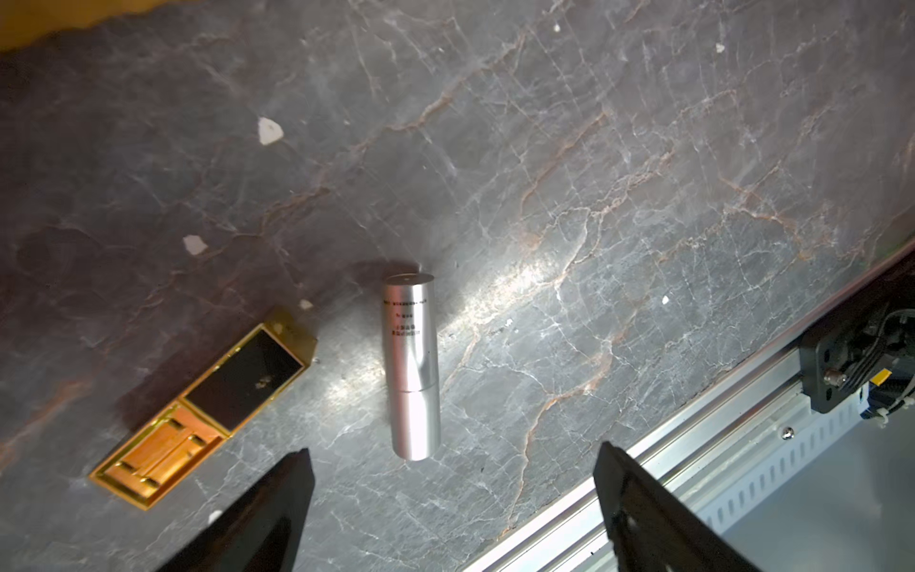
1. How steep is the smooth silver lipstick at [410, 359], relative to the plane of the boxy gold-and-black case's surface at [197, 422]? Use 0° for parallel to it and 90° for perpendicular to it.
2 degrees
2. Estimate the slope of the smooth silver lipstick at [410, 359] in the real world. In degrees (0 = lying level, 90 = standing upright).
0 degrees
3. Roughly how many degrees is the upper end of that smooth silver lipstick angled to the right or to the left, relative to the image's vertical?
5 degrees left
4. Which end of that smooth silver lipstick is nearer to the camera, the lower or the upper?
upper
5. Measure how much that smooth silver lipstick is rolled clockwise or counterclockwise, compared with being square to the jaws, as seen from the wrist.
2 degrees CCW
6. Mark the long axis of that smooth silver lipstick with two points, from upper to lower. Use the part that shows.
[403, 268] and [418, 461]
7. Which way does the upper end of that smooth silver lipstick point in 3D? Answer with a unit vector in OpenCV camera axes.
(-0.04, -0.97, -0.25)
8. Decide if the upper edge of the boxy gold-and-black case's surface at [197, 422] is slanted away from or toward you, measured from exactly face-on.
toward
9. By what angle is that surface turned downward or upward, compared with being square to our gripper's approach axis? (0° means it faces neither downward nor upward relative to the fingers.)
12 degrees up
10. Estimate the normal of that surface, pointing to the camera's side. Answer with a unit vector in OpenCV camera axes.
(0.27, 0.26, -0.93)
